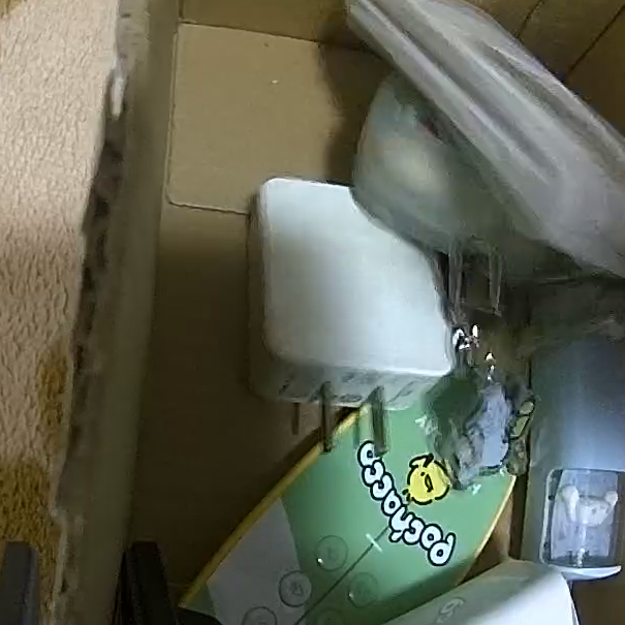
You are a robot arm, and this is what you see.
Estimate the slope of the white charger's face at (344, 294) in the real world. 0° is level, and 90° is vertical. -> 6 degrees
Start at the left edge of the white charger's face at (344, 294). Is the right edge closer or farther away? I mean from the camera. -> farther away
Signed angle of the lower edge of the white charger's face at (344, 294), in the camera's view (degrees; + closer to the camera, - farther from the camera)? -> 25
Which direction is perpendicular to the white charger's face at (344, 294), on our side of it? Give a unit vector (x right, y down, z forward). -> x=0.25, y=-0.38, z=-0.89
